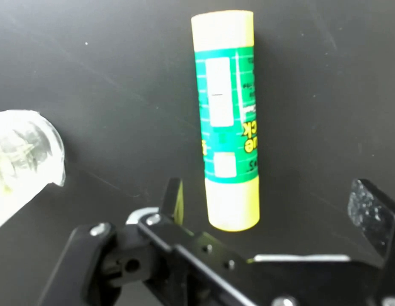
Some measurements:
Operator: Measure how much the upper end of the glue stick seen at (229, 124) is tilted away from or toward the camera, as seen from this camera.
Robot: toward the camera by 13 deg
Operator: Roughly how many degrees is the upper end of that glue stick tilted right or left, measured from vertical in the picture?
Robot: left by 5 deg
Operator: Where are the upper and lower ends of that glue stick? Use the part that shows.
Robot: (220, 11) and (238, 230)
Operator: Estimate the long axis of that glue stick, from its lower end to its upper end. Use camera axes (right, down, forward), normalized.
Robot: (-0.11, -0.95, -0.28)
